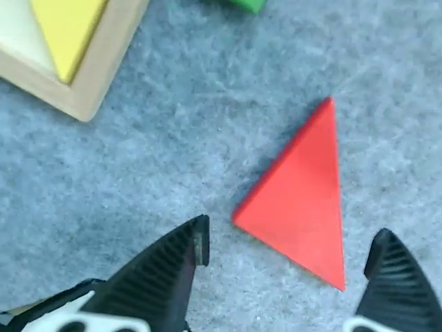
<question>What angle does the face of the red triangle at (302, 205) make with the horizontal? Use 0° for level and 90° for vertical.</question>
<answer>2 degrees</answer>
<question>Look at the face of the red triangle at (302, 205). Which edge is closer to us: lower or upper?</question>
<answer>upper</answer>
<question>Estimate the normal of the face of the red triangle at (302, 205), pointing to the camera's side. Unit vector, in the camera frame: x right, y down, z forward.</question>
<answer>x=0.00, y=0.34, z=-0.94</answer>
